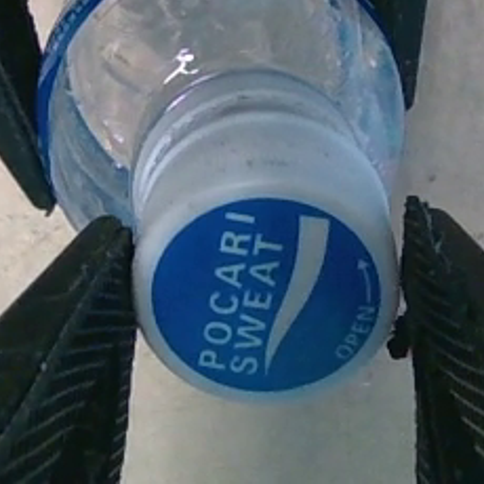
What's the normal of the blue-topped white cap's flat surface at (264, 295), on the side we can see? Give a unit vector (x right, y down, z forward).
(0.08, 0.52, -0.85)
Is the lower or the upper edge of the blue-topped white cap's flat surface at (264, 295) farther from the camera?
lower
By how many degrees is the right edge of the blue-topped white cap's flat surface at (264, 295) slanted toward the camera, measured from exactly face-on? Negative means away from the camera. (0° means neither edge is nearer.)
-8
